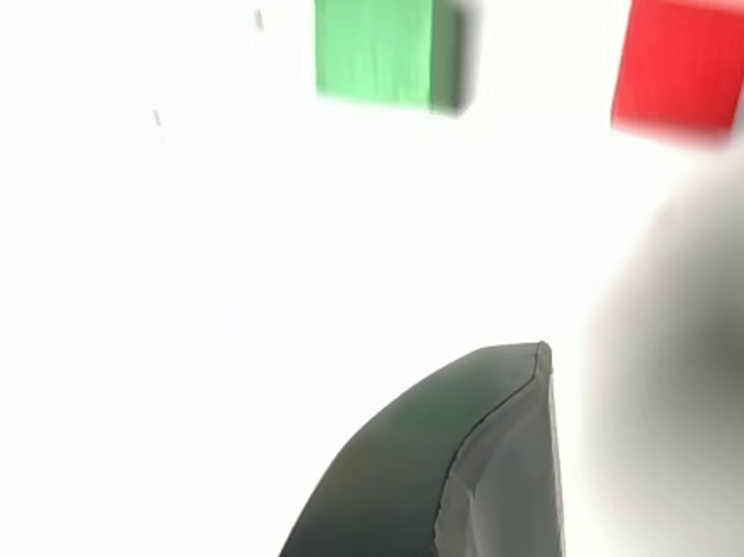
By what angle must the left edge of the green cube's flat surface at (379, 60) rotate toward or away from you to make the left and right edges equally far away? Turn it 16° toward me
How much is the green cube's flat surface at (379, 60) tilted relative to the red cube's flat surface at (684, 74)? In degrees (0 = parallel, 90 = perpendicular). 2°
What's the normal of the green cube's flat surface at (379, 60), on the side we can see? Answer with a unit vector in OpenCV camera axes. x=-0.29, y=0.12, z=-0.95
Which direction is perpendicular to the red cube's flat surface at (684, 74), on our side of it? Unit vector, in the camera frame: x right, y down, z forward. x=-0.29, y=0.16, z=-0.94
